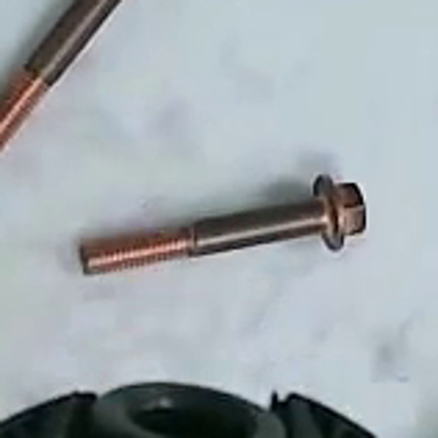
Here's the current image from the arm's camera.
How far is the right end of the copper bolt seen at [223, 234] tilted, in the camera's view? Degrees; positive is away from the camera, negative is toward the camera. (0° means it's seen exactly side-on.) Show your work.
Ends: right [365, 207]; left [80, 260]
Axis, left to right (right, down, forward): [0.97, -0.18, 0.16]
Result: 10
